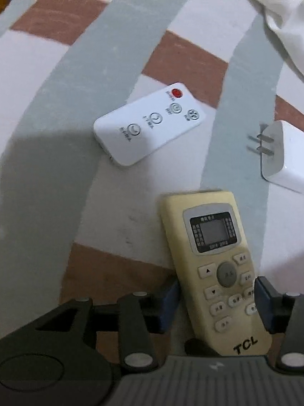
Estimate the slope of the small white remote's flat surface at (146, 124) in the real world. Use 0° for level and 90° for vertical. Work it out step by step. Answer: Normal (right, down, forward): (0.33, -0.24, -0.91)
Up: (0.32, -0.24, -0.91)
Result: 0 deg.
